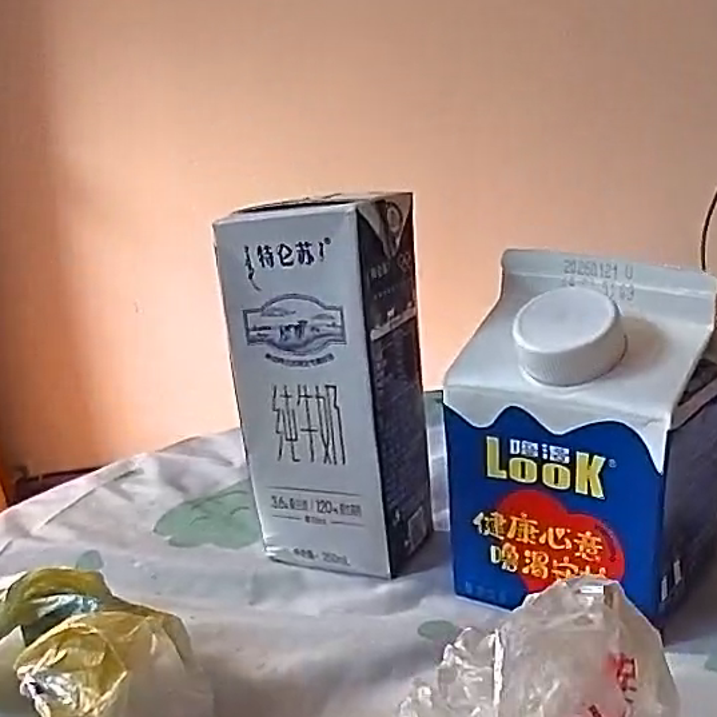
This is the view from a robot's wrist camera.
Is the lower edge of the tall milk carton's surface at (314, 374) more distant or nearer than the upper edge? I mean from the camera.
more distant

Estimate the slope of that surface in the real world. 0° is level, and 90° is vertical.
89 degrees

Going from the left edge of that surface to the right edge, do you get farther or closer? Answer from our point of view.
closer

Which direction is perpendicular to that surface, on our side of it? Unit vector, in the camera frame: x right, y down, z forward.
(-0.49, 0.28, -0.83)

